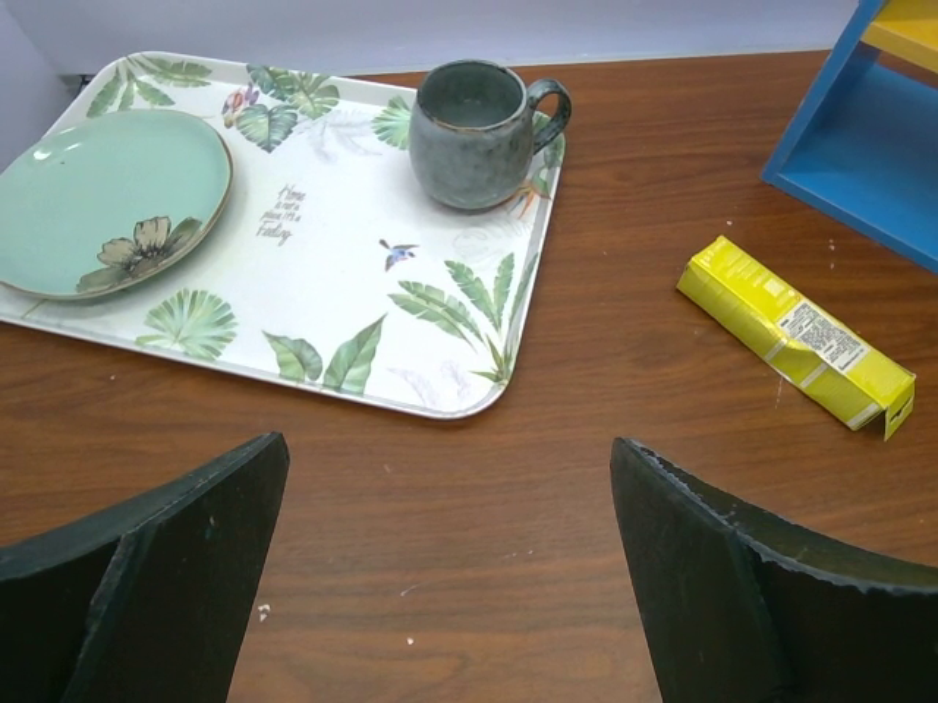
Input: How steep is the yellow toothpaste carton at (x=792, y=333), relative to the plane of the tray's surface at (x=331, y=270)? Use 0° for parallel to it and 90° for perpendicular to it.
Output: 0 degrees.
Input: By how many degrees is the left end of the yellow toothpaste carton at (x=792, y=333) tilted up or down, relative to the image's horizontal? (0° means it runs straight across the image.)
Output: Up by 39 degrees.
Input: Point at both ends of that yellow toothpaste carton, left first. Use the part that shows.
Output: (x=695, y=255) and (x=904, y=423)
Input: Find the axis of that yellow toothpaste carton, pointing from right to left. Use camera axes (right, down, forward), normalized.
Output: x=-0.63, y=-0.68, z=0.38
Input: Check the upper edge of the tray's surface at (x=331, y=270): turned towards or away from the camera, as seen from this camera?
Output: Away.
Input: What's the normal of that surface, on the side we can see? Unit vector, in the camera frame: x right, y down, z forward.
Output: x=-0.01, y=-0.48, z=-0.88
